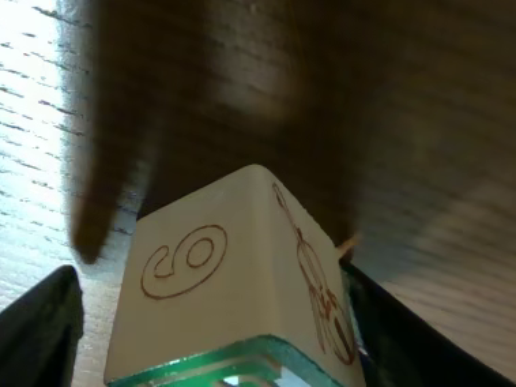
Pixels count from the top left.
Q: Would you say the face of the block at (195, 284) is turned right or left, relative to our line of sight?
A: Left.
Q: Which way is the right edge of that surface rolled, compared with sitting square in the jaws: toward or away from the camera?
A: Toward.
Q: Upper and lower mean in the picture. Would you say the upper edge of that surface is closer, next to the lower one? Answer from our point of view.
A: Nope.
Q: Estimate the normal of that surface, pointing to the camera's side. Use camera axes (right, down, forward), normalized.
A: x=-0.53, y=-0.50, z=-0.68
